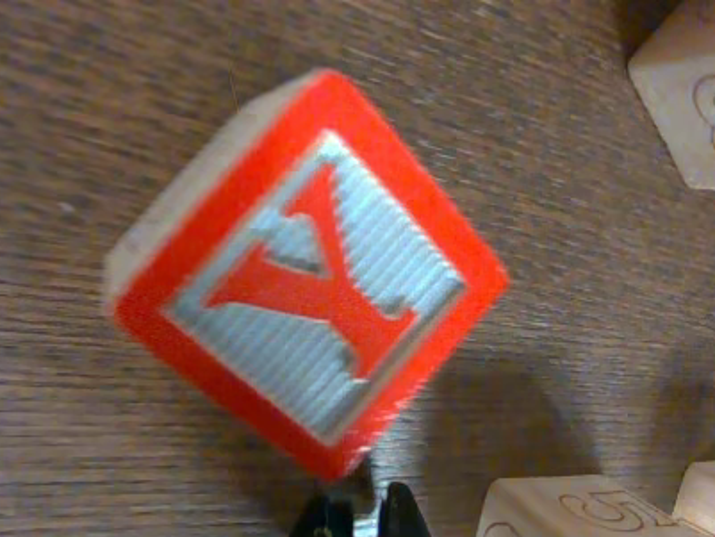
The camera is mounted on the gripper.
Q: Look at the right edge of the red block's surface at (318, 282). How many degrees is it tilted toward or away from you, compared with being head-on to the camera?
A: 19° away
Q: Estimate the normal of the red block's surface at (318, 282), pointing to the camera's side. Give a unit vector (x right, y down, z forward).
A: (0.38, 0.16, -0.91)
